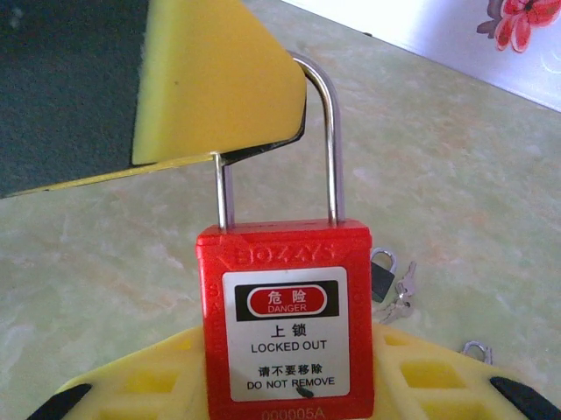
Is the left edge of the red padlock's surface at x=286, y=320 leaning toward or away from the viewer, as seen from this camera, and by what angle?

Toward by 4 degrees.

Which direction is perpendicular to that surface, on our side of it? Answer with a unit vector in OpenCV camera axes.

x=0.06, y=0.02, z=-1.00

